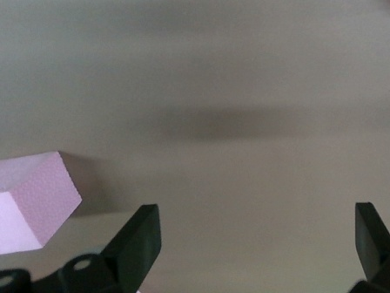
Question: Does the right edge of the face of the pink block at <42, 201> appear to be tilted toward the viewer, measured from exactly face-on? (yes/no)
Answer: no

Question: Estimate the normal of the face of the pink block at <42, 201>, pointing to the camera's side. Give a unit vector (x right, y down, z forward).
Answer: x=0.92, y=-0.15, z=-0.36

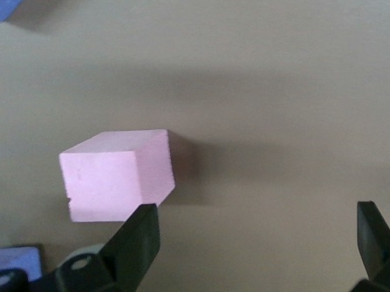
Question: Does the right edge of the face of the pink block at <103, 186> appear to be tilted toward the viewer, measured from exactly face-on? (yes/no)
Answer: yes

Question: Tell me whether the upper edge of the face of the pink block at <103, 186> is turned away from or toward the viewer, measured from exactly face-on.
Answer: toward the viewer

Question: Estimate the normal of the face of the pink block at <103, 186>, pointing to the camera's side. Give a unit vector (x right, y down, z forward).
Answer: x=-0.32, y=0.31, z=-0.90

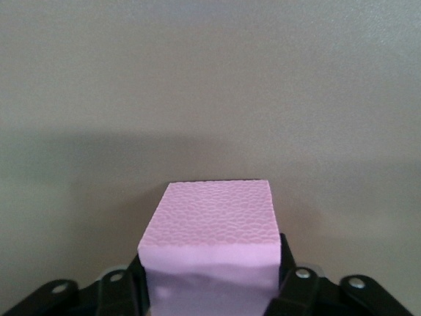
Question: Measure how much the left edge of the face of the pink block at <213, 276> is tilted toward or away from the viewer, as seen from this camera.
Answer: away from the viewer by 5 degrees

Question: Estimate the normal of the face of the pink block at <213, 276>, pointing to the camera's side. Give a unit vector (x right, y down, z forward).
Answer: x=-0.09, y=0.30, z=-0.95

